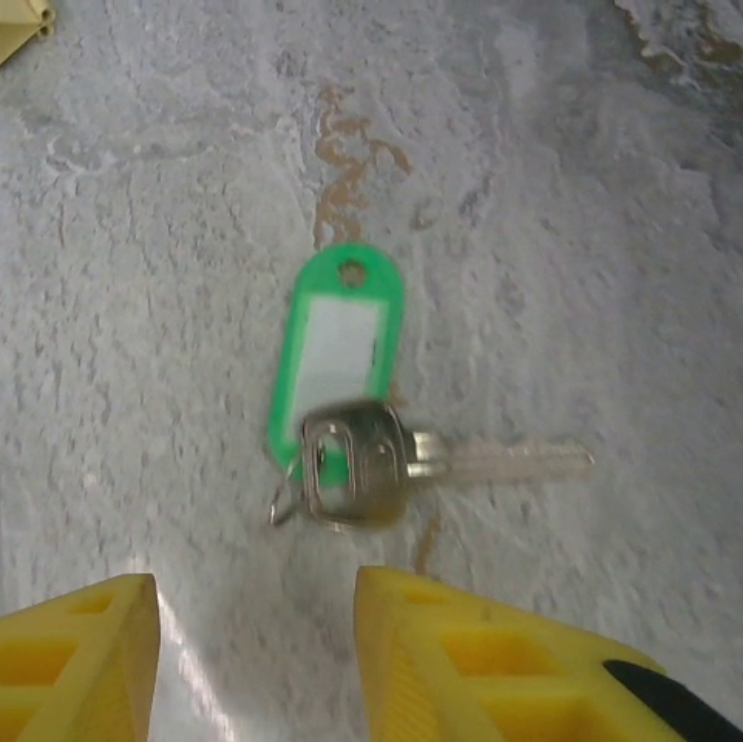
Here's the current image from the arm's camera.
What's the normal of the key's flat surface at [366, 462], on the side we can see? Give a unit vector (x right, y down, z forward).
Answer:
(-0.18, -0.02, -0.98)
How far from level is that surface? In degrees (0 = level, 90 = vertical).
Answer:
11°
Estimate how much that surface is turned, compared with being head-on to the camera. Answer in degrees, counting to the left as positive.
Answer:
11
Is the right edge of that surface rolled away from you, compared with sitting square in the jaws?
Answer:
no
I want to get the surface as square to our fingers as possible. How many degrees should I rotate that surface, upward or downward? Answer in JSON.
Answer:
{"turn": "down", "degrees": 27}
